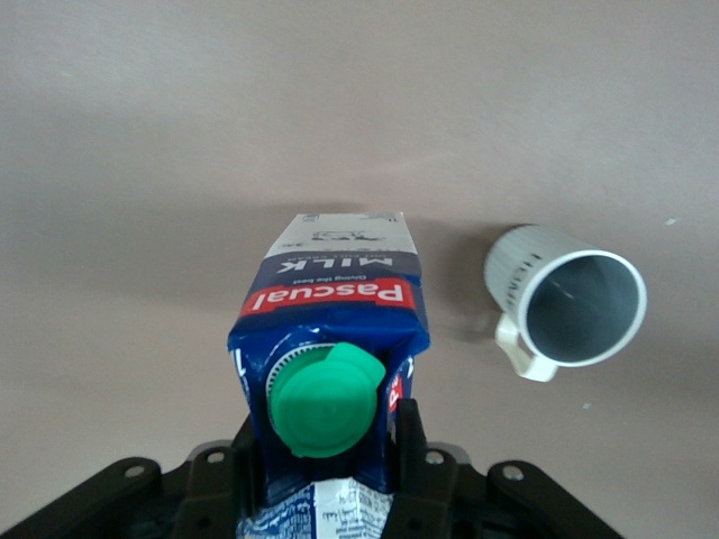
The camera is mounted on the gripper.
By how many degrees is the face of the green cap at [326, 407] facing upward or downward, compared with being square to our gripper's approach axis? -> 0°
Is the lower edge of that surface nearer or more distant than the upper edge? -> more distant
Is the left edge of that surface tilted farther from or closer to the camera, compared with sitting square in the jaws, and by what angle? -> closer by 8°
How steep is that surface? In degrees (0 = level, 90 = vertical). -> 14°
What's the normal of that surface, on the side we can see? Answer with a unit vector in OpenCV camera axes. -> x=0.12, y=0.08, z=-0.99
